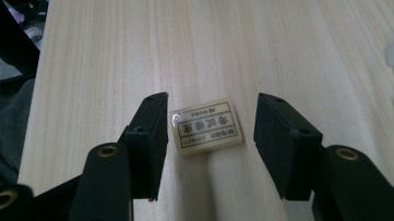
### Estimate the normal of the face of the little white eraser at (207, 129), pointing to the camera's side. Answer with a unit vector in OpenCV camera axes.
(-0.08, -0.28, -0.96)

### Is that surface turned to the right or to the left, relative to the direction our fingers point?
To the left.

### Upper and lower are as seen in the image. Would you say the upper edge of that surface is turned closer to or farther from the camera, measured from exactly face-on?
Farther from the camera.

